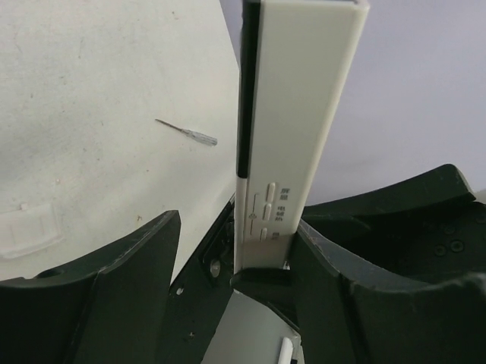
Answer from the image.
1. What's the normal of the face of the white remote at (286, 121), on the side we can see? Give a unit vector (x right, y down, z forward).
x=-0.03, y=0.76, z=-0.65
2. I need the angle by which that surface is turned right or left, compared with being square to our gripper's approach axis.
1 degree left.
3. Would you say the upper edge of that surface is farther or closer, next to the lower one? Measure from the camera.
Closer.
